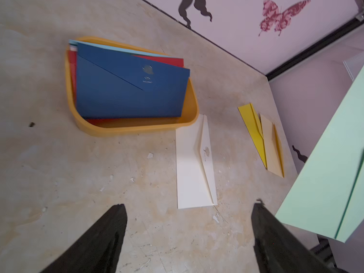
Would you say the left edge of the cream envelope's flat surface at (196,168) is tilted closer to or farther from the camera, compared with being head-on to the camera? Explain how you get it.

Normal (right, down, forward): (0.55, -0.31, -0.78)
Result: closer to the camera

